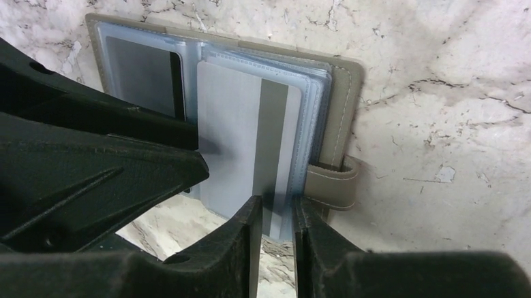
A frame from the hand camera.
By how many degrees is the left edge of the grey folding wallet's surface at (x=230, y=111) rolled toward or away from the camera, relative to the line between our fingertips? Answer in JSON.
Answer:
{"direction": "away", "degrees": 29}
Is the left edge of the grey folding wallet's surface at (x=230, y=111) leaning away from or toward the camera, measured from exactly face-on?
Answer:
Away.
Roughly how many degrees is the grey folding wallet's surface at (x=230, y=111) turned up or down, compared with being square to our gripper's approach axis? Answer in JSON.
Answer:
{"direction": "up", "degrees": 25}
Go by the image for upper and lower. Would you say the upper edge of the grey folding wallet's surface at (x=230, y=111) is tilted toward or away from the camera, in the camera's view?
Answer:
Toward.
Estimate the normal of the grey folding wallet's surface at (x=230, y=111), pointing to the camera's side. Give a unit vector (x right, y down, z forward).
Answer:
x=-0.54, y=0.34, z=-0.77
